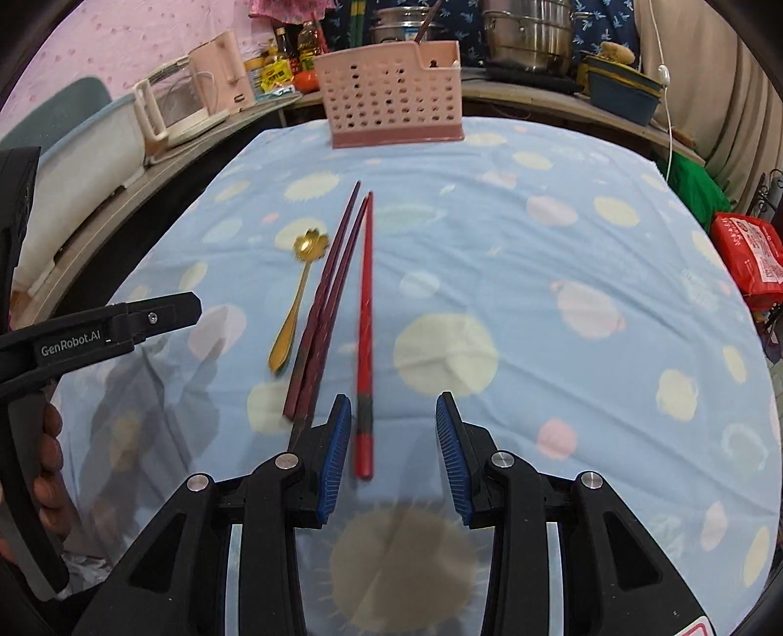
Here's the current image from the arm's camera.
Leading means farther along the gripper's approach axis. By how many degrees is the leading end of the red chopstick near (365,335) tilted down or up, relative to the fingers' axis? Up by 37°
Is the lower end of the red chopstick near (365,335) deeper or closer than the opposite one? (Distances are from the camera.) Closer
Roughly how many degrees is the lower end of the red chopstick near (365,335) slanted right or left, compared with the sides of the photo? Left by 1°
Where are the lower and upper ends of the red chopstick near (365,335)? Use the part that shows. (364,479) and (370,191)
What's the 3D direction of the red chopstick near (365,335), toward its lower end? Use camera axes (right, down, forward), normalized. x=0.03, y=0.76, z=-0.64
